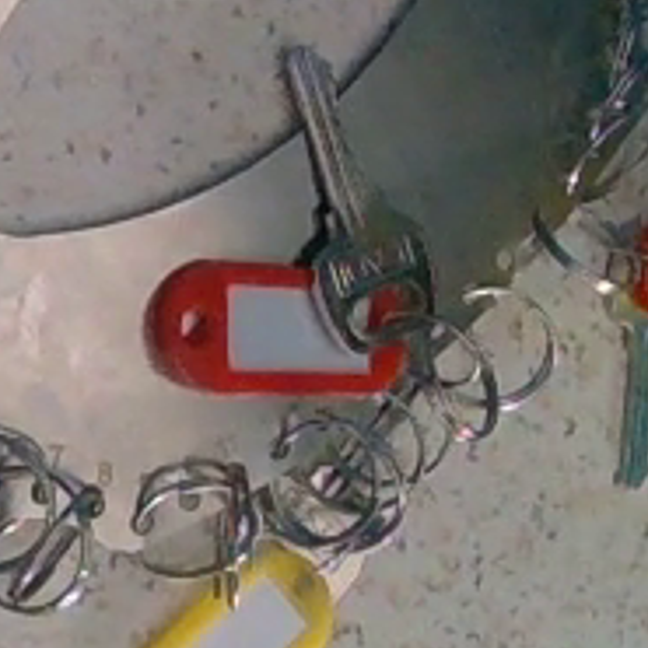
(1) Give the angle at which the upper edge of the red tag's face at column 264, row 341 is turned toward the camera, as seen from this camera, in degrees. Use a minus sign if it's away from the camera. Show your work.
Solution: Normal (right, down, forward): (0.67, -0.08, -0.74)
Result: -5
